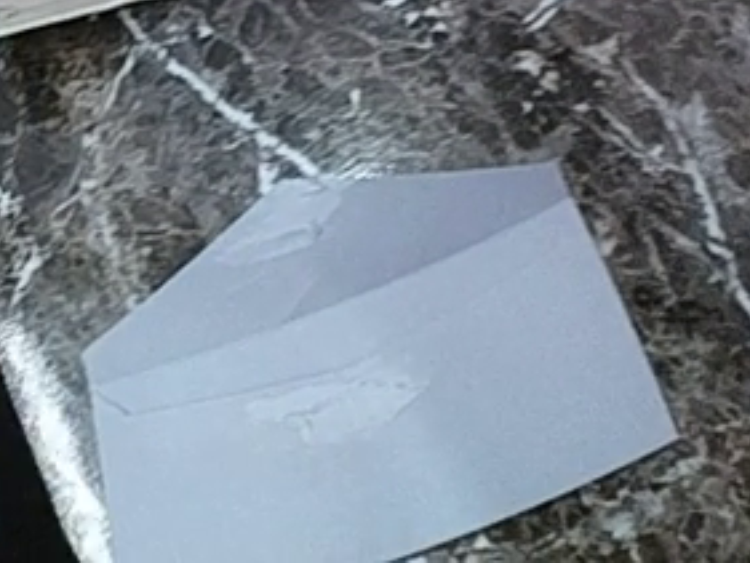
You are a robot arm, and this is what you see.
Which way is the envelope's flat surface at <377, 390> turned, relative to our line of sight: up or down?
Up
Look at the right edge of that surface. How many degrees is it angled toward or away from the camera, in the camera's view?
8 deg toward the camera
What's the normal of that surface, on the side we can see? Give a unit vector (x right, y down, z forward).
(-0.14, -0.33, -0.93)
